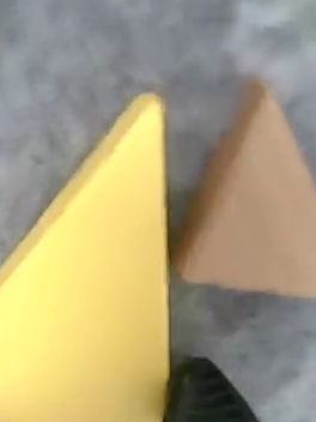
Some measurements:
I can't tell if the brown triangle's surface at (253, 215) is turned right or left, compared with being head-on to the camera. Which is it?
Right
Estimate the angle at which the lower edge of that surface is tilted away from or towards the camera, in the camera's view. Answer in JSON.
{"direction": "away", "degrees": 30}
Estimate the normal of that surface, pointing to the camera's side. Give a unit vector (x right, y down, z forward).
(0.29, 0.44, -0.85)
